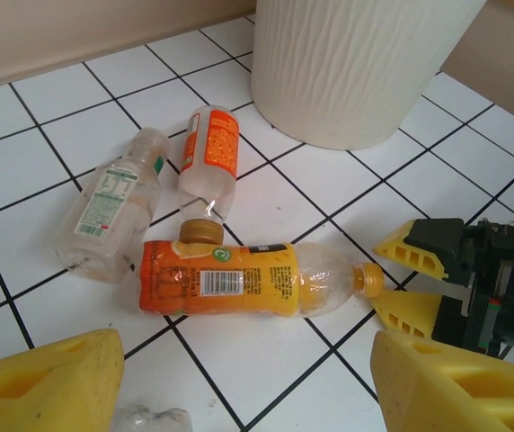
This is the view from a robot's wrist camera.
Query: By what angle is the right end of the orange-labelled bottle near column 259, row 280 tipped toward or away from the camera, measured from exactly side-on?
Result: Away from the camera by 14°.
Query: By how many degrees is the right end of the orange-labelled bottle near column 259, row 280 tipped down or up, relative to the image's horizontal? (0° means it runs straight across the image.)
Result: 0°.
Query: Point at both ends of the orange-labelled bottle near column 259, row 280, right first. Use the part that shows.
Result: column 383, row 280 and column 140, row 279
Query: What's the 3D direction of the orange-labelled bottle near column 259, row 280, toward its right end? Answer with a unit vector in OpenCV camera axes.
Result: x=0.98, y=0.03, z=0.21
